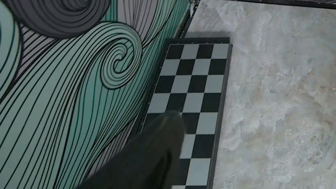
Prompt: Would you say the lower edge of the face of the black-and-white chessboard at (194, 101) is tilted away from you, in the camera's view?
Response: No

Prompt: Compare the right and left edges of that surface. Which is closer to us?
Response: The right edge

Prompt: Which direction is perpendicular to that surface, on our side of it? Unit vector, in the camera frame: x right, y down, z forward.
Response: [-0.40, -0.33, -0.86]

